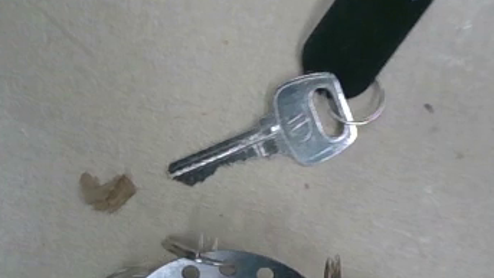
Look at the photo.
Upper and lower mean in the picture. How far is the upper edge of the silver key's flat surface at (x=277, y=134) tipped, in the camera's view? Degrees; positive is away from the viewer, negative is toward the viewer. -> -8
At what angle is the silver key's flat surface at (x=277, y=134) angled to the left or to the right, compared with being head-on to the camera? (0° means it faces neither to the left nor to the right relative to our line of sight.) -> right by 9 deg
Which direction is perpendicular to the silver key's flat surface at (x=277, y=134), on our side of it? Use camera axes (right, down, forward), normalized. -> (0.11, 0.14, -0.98)
